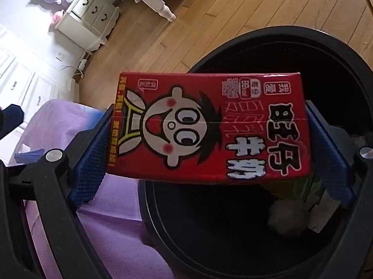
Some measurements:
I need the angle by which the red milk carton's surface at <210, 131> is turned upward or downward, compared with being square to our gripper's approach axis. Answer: 45° up.
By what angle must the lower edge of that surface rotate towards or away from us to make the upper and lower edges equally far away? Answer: Turn it 9° away from us.
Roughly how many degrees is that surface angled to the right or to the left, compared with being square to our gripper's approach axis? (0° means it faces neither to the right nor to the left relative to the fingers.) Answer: 2° left.
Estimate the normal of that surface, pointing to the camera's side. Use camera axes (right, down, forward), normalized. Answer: x=-0.12, y=-0.13, z=-0.98
